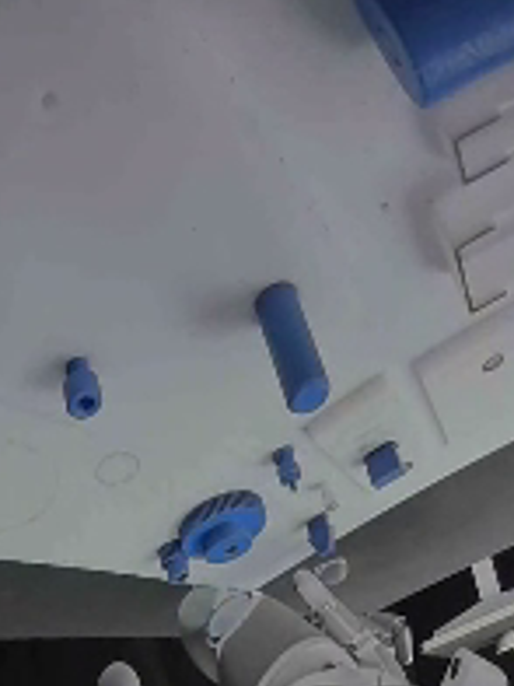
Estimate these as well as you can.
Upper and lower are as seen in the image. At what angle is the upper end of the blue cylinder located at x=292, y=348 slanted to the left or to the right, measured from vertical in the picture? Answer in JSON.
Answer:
{"direction": "left", "degrees": 19}
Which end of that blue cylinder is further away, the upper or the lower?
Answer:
Upper.
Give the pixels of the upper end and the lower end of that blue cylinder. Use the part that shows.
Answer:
x=270, y=285 and x=313, y=410
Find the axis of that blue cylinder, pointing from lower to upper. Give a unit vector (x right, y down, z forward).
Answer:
(-0.31, -0.77, 0.56)
